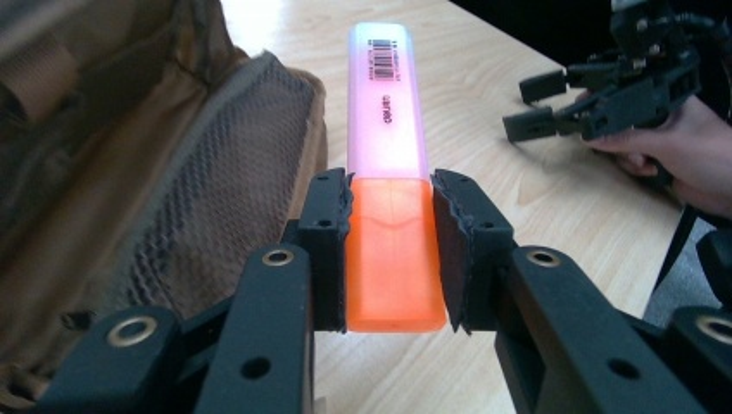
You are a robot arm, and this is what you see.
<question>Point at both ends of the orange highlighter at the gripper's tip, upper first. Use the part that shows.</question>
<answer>(379, 21) and (397, 332)</answer>
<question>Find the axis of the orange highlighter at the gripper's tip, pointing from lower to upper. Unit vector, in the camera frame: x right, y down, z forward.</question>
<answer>[-0.02, -0.86, 0.52]</answer>
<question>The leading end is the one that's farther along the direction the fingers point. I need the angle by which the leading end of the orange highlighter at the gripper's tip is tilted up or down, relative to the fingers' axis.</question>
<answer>41° up</answer>
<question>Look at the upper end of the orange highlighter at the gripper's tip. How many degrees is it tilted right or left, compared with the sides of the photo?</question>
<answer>3° left</answer>
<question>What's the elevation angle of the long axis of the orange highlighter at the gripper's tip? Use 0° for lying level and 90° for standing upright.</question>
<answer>10°</answer>
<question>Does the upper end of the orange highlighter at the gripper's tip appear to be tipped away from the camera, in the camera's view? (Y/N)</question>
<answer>Y</answer>
